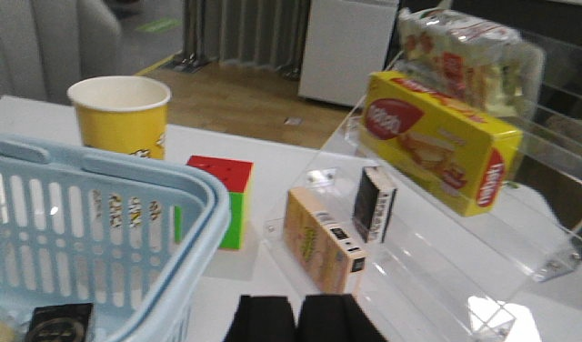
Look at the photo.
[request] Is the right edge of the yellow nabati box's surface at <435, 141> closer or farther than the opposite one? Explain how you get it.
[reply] Normal (right, down, forward): (-0.88, 0.13, -0.45)
Result: Closer
